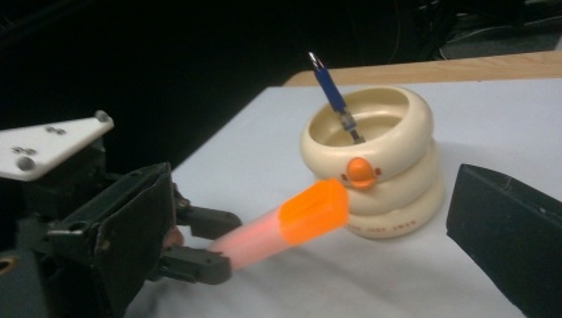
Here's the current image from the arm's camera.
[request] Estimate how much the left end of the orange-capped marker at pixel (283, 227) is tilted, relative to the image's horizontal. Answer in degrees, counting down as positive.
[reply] 28
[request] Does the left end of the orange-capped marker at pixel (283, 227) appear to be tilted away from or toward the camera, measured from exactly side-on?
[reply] away from the camera
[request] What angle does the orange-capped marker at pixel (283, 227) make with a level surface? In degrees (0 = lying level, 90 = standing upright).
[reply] 21°
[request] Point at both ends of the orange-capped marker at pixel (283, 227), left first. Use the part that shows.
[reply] (215, 263) and (347, 193)
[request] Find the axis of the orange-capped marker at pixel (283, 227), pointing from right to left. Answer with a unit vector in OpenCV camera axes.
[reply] [-0.69, 0.49, 0.52]
